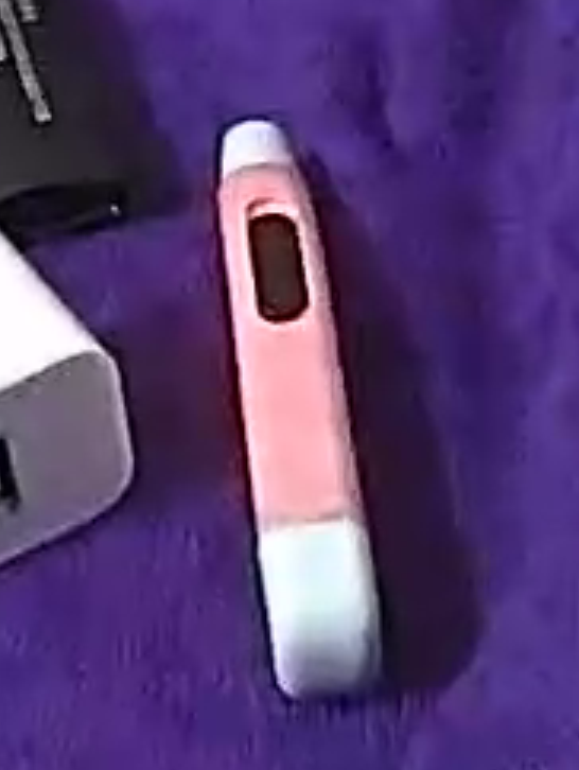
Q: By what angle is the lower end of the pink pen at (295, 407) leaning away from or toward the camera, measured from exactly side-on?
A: 44 deg toward the camera.
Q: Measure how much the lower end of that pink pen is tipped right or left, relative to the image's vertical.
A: 8 deg right.
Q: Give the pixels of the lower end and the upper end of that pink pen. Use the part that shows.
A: (332, 698) and (253, 118)
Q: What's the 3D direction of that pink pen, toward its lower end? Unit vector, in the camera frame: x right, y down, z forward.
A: [0.09, 0.71, -0.69]
